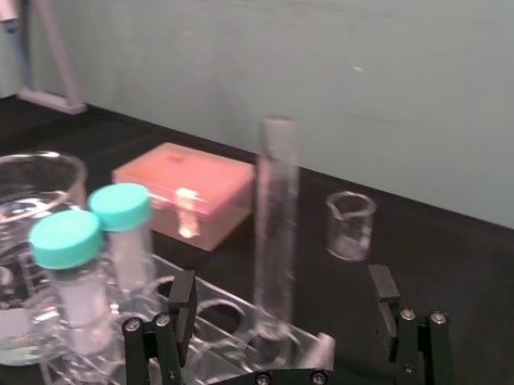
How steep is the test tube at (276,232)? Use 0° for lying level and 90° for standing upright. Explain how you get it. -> Ends: upper (282,117); lower (270,362)
Axis, lower to upper (right, down, forward): [0.03, -0.94, -0.35]
Up: [-0.01, -0.85, -0.53]
Result: 78°
